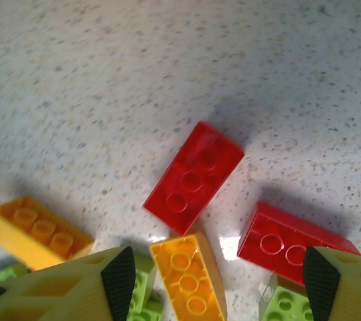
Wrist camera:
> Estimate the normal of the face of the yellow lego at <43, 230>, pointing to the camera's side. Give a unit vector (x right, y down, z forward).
[0.47, -0.83, -0.29]
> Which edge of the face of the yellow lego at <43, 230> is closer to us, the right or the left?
left
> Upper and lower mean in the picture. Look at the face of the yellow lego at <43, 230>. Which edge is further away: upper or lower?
upper
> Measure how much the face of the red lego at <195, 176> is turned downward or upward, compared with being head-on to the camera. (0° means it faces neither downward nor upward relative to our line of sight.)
down by 10°
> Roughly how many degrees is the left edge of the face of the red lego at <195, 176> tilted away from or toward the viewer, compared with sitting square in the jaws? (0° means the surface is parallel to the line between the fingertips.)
away by 11°
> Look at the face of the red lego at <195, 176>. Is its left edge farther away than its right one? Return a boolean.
true
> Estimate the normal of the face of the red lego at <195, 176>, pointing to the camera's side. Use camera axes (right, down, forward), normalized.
[-0.33, 0.11, -0.94]
